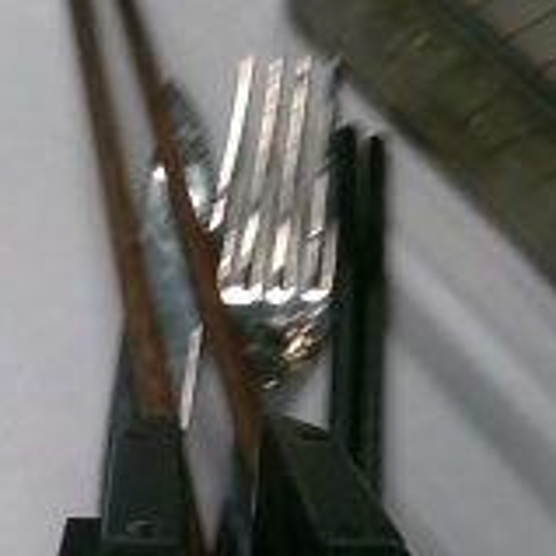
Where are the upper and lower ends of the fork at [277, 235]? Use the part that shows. [278, 57] and [276, 396]
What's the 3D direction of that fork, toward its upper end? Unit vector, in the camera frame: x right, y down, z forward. (-0.01, -0.85, 0.52)
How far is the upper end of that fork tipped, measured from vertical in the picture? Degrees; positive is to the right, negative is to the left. 0
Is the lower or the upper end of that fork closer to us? The lower end
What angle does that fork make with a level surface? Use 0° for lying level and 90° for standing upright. 0 deg
